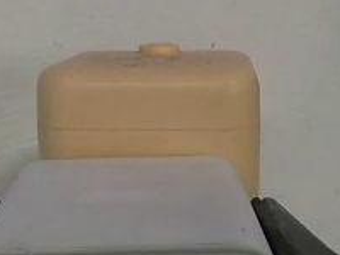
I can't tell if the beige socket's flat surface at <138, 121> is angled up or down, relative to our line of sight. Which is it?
Down.
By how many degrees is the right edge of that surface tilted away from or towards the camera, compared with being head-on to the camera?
6° towards.
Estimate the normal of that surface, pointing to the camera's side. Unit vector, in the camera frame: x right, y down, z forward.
[-0.05, 0.22, -0.97]
